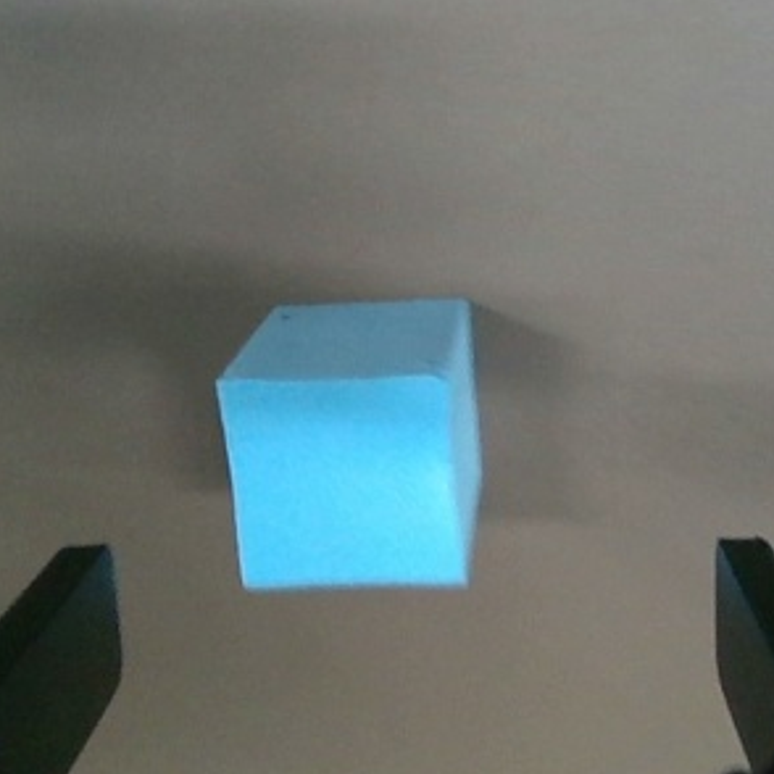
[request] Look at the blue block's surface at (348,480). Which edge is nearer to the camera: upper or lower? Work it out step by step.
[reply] Normal (right, down, forward): x=-0.13, y=0.38, z=-0.91
Result: upper
